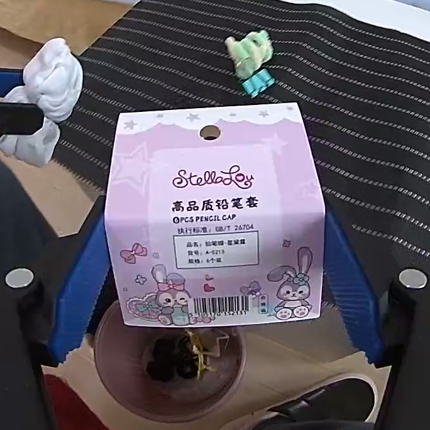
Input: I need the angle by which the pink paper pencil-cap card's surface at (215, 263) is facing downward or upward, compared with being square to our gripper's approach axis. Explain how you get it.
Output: Normal (right, down, forward): x=-0.01, y=0.41, z=-0.91
Fingers: x=-0.01, y=-0.51, z=0.86
Result: 7° up
